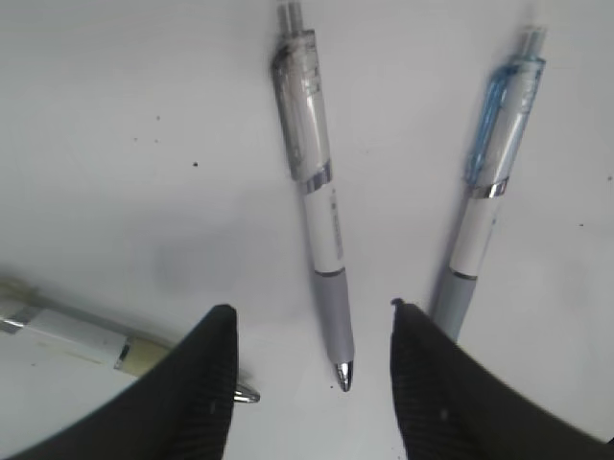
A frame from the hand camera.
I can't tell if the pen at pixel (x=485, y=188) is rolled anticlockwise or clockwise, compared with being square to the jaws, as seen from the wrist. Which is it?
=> Clockwise.
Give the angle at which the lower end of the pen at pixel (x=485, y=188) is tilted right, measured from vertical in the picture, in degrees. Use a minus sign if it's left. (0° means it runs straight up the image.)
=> -15
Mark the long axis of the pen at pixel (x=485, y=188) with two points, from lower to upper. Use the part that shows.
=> (x=445, y=336) and (x=531, y=26)
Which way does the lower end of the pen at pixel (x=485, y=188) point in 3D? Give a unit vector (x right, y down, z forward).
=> [-0.18, 0.95, 0.26]
